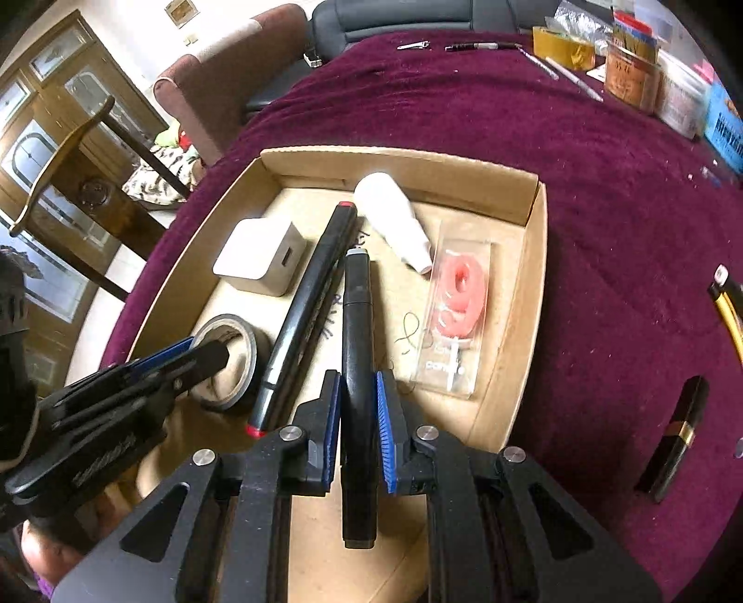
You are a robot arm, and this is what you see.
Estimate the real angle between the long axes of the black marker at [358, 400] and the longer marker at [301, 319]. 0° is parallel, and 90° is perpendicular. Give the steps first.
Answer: Ends: upper [355, 248]; lower [361, 549]
Axis, lower to upper (right, down, forward): x=-0.04, y=-0.87, z=0.50
Other ends: upper [351, 202]; lower [258, 438]
Other axis, lower to upper: x=0.30, y=-0.89, z=0.34
Result: 22°.
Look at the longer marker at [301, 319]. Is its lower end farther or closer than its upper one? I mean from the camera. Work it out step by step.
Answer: Ends: lower [258, 438]; upper [351, 202]
Axis, upper to lower (right, down, forward): x=-0.30, y=0.89, z=-0.34
Result: Closer.
